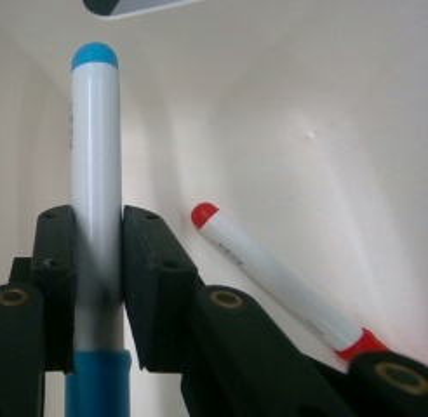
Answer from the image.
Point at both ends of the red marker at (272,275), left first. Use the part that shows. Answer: (194,208) and (373,360)
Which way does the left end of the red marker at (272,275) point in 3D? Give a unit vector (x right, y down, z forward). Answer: x=-0.74, y=-0.67, z=0.00
